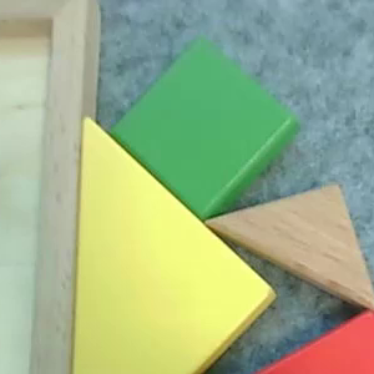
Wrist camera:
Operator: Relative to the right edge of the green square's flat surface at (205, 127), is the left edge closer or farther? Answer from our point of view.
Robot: farther
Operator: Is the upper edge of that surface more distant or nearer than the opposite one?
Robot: more distant
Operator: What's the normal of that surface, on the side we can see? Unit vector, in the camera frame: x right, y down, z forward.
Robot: [-0.28, -0.31, -0.91]
